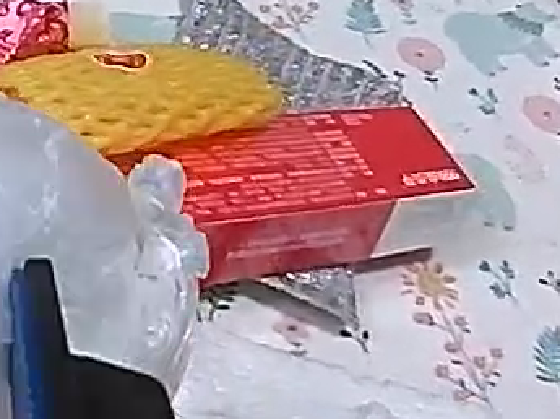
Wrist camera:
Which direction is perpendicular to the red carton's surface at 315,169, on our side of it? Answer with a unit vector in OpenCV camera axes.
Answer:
(0.34, -0.70, -0.62)
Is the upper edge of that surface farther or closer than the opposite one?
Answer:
farther
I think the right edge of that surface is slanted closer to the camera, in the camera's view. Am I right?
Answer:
no
